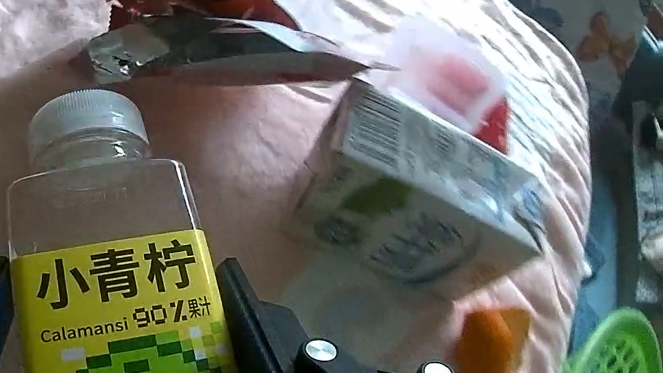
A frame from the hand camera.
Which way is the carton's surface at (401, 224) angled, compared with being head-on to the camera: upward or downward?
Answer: Down
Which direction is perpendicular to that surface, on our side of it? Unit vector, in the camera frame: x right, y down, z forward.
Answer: x=-0.17, y=0.78, z=-0.61
